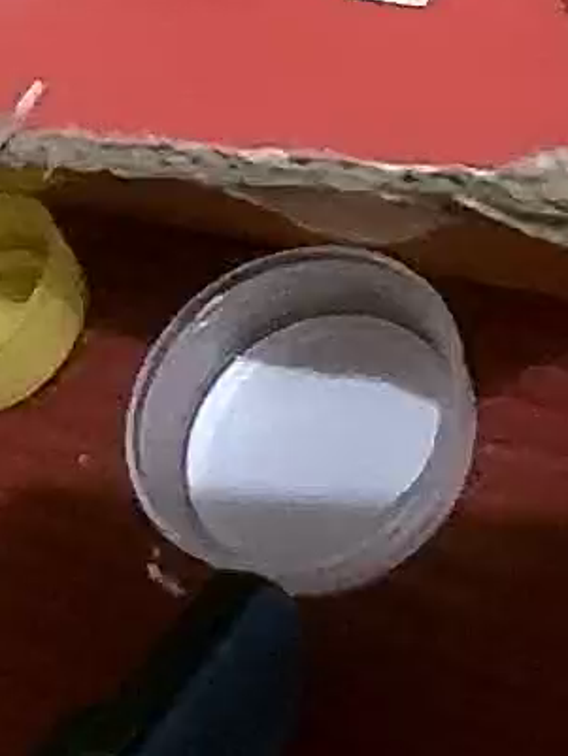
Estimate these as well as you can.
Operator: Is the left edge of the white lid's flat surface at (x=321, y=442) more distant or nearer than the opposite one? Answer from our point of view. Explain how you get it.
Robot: Normal (right, down, forward): (-0.37, -0.49, -0.79)
Result: More distant.
